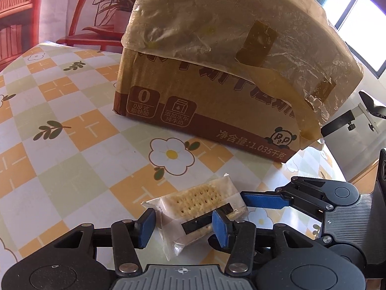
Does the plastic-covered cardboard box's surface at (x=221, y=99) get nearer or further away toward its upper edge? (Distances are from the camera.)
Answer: Nearer.
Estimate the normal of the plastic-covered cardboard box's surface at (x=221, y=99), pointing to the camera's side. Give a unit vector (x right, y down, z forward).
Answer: (0.02, 0.73, -0.68)
